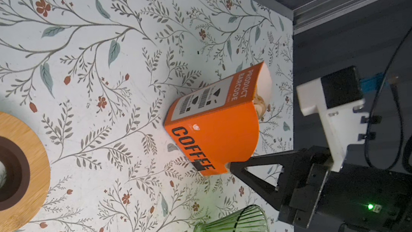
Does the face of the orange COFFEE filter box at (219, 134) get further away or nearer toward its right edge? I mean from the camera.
Nearer
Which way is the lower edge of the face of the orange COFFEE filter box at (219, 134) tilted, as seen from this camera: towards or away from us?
Away
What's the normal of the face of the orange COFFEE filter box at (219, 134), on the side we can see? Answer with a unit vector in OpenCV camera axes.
x=-0.29, y=0.69, z=-0.67
